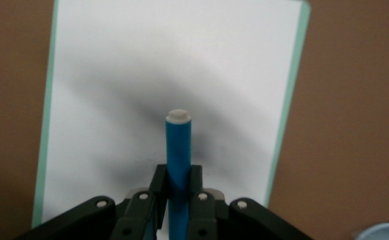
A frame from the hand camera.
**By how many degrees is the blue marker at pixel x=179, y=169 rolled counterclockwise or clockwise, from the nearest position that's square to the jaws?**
clockwise by 1°

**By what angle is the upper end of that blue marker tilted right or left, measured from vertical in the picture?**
0°

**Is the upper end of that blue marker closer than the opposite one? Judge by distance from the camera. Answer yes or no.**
yes

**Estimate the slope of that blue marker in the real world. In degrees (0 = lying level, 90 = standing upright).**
3°

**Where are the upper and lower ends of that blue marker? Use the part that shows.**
x=178, y=109 and x=179, y=239

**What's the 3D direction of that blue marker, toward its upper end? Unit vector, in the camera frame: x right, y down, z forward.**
[0.01, -0.96, -0.27]

